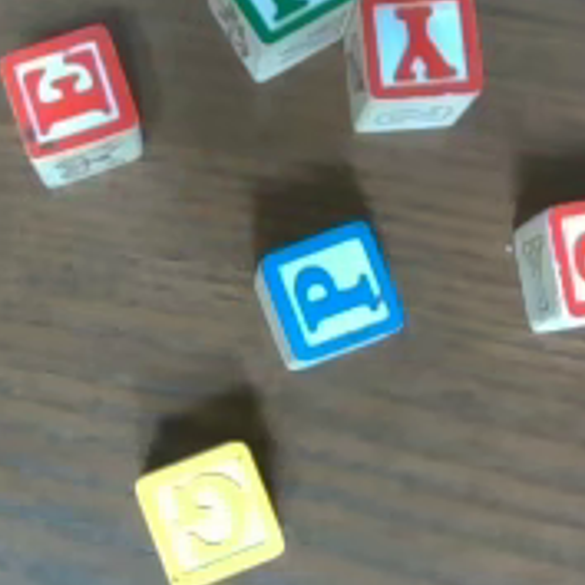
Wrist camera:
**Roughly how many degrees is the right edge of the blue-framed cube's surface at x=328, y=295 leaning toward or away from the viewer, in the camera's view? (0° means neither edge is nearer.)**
7° away.

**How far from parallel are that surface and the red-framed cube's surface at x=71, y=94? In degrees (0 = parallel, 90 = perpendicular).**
1°.

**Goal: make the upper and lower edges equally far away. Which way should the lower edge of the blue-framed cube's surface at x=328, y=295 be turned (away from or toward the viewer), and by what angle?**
Turn it 7° away from the viewer.

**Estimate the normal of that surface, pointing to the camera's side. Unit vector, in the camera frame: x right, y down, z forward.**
(0.09, -0.12, -0.99)

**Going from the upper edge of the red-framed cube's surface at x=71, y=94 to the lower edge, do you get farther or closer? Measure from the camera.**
Closer.

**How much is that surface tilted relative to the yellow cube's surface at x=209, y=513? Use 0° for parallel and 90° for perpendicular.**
2°.

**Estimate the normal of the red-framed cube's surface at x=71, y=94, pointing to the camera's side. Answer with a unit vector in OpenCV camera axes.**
(0.08, -0.12, -0.99)

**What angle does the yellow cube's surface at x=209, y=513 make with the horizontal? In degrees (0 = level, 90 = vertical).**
2°.

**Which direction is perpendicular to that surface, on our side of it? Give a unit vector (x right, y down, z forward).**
(0.09, -0.10, -0.99)

